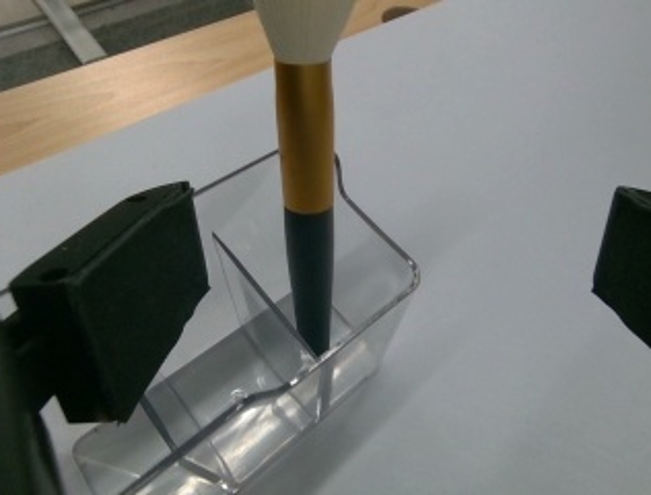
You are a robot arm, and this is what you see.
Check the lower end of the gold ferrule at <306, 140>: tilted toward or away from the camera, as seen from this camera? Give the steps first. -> Ends: lower <309, 213>; upper <302, 62>
Axis, upper to lower (right, down, forward): (0.02, 0.83, 0.55)
Result: away
